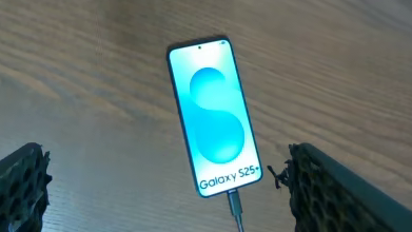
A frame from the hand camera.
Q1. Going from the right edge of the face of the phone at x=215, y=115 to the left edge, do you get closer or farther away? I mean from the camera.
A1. closer

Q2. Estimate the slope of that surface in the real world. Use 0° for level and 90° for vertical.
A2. 1 deg

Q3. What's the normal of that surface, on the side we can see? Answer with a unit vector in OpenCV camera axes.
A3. x=0.32, y=0.02, z=-0.95

